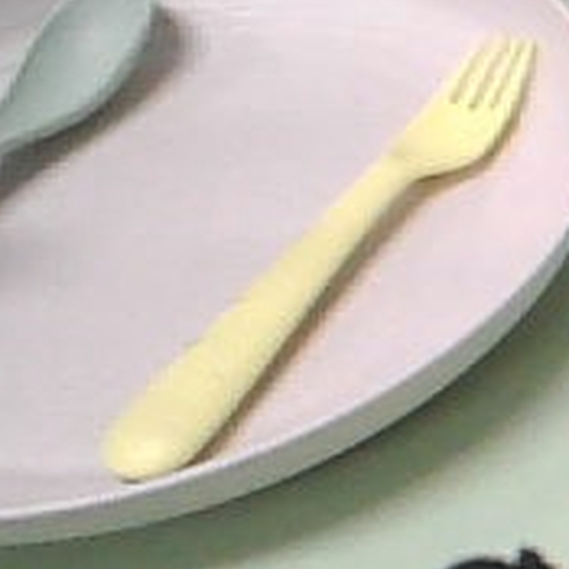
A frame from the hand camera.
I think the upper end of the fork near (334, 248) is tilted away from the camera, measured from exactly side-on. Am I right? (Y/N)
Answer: Y
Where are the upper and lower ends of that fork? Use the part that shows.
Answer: (532, 44) and (115, 472)
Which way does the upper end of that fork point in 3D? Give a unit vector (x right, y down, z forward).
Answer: (0.57, -0.62, 0.54)
